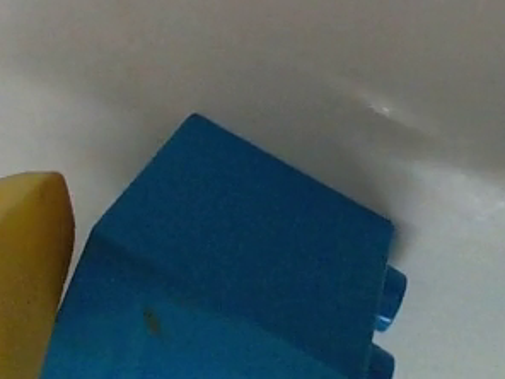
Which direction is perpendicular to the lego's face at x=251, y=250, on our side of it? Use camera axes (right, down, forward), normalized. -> [0.37, -0.74, -0.56]
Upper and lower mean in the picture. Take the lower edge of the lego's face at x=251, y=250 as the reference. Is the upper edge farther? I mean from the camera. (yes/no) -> Yes
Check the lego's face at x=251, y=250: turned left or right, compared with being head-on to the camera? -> Right
